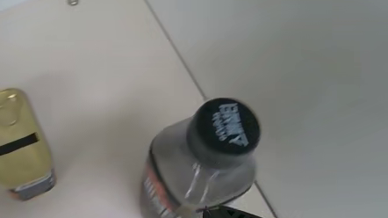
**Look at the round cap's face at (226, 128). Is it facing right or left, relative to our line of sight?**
Right.

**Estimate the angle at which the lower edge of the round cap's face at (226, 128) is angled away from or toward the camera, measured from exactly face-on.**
25° toward the camera.

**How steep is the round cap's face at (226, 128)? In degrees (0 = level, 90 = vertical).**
5°.

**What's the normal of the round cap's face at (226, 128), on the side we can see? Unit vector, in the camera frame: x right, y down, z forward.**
(0.21, -0.46, -0.86)

